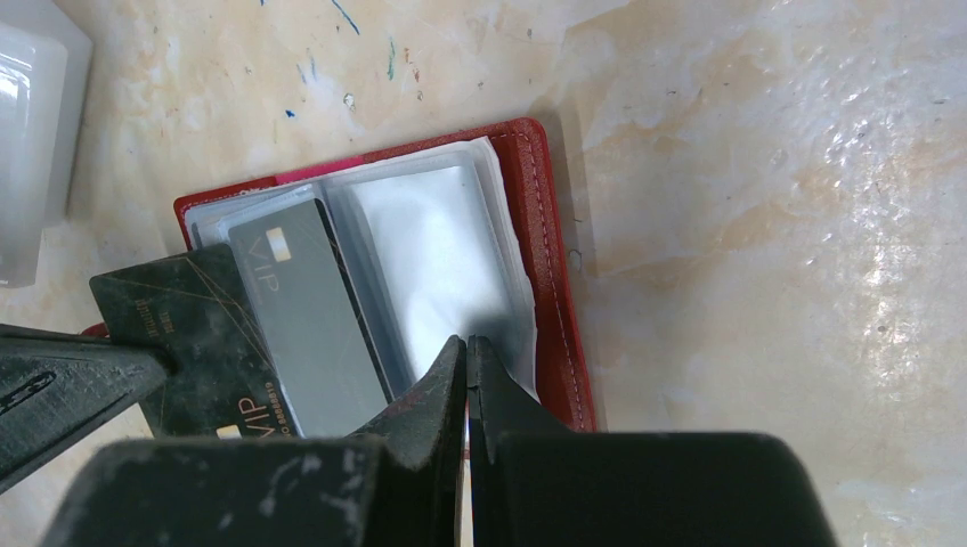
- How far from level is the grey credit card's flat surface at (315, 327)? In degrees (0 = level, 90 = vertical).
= 6 degrees
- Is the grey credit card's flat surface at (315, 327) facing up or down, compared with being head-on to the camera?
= down
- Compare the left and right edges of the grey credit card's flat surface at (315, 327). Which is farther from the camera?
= left
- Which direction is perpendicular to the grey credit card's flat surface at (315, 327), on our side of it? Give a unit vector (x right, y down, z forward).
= (-0.34, 0.25, -0.91)
